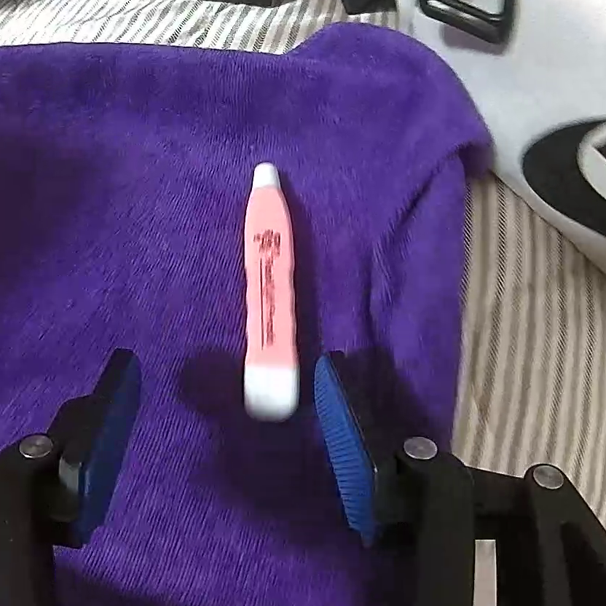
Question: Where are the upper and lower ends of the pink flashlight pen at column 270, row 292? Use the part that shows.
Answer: column 266, row 163 and column 271, row 420

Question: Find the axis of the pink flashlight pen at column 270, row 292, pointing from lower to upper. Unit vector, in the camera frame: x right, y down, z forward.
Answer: x=-0.05, y=-0.94, z=0.34

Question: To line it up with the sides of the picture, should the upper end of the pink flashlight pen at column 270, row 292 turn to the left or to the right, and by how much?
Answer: Turn it right by 1 deg

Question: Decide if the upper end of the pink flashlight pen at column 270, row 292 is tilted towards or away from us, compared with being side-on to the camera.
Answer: Away

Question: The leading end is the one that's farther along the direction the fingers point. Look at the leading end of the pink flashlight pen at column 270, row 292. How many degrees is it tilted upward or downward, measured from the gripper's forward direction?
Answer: Up by 48 deg

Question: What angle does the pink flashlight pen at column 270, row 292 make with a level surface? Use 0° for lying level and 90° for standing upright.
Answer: 1 deg

